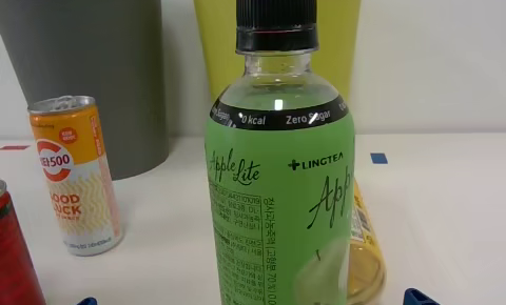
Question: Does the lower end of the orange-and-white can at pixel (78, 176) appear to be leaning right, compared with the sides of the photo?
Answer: yes

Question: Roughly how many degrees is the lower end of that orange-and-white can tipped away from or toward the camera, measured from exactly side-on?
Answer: 22 degrees away

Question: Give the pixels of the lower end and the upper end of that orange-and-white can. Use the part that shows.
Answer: (98, 253) and (57, 97)

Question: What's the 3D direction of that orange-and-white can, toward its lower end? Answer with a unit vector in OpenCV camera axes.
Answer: [0.05, 0.93, 0.36]

